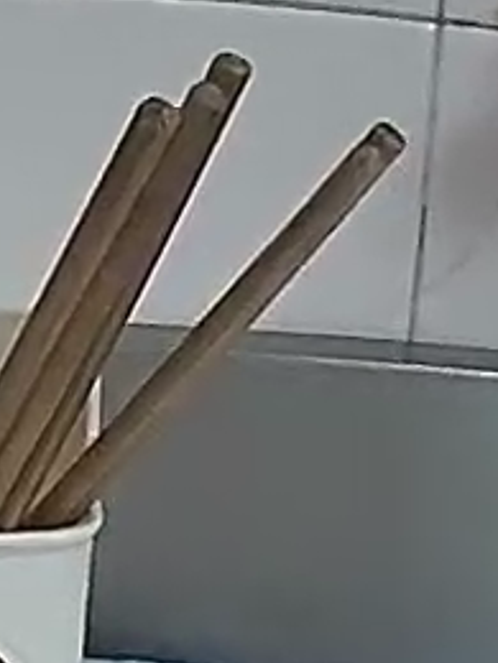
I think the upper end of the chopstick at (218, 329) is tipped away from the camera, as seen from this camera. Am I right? No.
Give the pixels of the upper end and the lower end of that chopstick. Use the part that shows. (396, 131) and (38, 529)
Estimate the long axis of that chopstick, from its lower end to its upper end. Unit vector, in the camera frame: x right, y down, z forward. (0.59, -0.65, -0.48)
